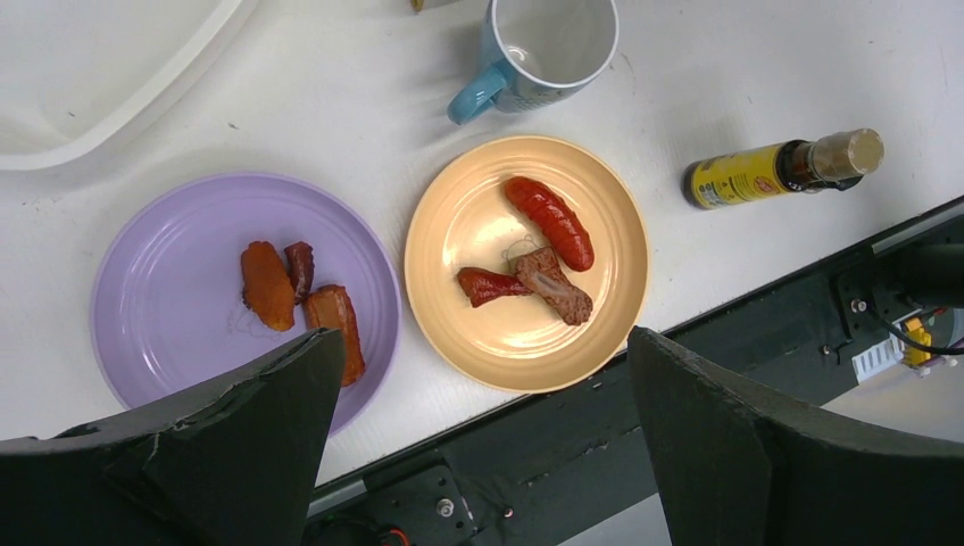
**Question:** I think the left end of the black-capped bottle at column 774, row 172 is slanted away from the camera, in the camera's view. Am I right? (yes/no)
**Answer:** Yes

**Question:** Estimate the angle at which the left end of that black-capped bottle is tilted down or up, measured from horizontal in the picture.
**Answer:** 10 deg down

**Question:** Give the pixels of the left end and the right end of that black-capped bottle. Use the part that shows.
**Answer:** column 683, row 187 and column 884, row 153

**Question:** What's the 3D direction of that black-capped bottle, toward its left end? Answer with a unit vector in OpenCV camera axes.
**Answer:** [-0.31, -0.04, 0.95]

